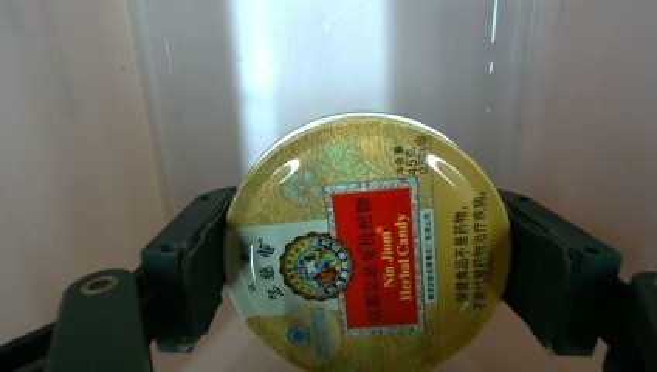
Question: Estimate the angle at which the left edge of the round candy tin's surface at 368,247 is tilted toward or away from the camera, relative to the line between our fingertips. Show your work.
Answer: Normal (right, down, forward): [-0.03, 0.23, -0.97]
Line between the fingertips: [1.00, 0.01, 0.01]
Result: Away from the camera by 2°

